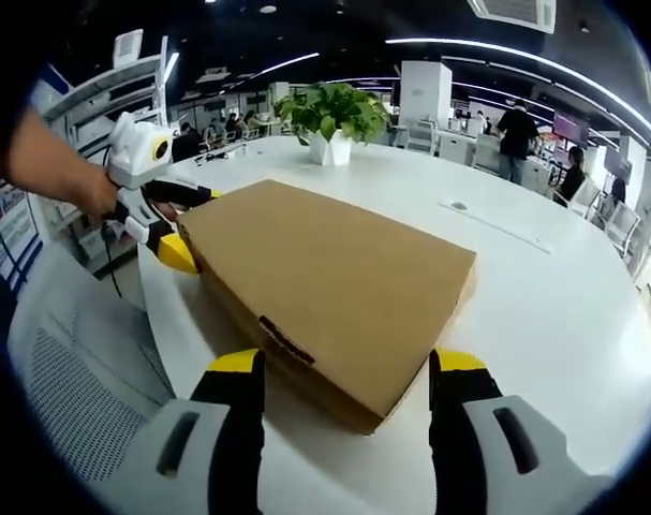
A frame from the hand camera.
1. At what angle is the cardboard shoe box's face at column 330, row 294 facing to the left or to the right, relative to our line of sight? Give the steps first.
Normal (right, down, forward): (-0.05, -0.79, -0.61)
Result: Left by 3°.
